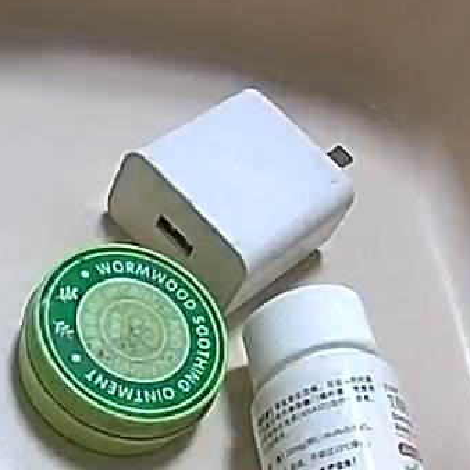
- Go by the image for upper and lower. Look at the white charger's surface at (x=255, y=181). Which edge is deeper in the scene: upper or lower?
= upper
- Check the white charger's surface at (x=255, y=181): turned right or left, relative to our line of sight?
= right
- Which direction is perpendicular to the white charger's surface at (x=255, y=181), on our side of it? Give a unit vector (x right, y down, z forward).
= (0.34, -0.60, -0.73)
